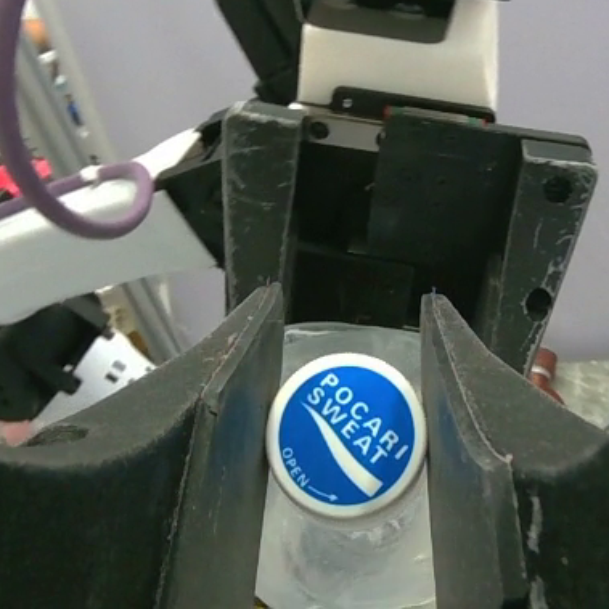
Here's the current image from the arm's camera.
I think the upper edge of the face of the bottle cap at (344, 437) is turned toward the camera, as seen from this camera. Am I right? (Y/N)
N
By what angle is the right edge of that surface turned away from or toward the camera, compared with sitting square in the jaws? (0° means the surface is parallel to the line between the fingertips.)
away from the camera by 1°
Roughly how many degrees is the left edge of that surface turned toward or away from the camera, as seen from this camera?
away from the camera by 2°
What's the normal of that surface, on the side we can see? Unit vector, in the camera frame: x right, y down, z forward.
x=-0.09, y=-0.32, z=-0.94
